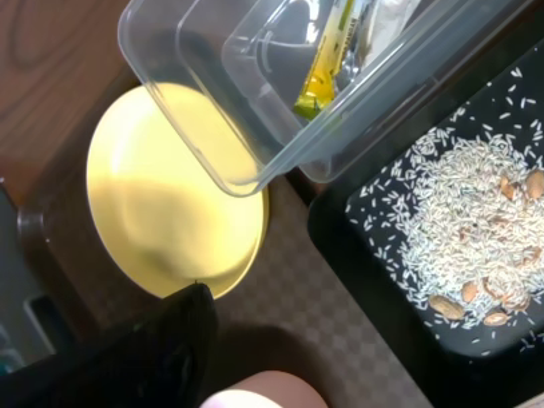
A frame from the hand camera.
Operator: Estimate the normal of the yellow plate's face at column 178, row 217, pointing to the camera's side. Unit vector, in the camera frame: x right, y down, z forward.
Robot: [-0.57, 0.21, -0.79]
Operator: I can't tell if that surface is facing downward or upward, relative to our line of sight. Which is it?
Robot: down
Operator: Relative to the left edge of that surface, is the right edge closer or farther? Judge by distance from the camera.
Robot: closer
